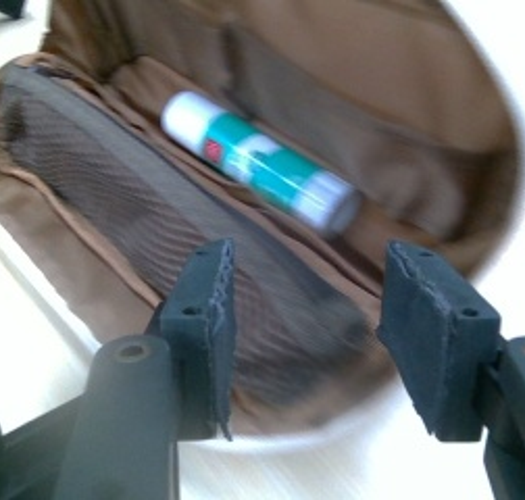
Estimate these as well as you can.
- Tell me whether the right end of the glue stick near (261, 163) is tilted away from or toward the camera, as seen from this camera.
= toward
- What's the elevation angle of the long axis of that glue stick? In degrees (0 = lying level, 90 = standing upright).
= 3 degrees
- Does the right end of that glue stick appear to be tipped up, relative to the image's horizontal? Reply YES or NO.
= NO
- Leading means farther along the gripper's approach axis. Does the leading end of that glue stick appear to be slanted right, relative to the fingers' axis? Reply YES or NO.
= NO
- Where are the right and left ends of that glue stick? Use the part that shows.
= (351, 220) and (166, 103)
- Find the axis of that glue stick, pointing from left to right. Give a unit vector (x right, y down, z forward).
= (0.71, 0.54, -0.46)
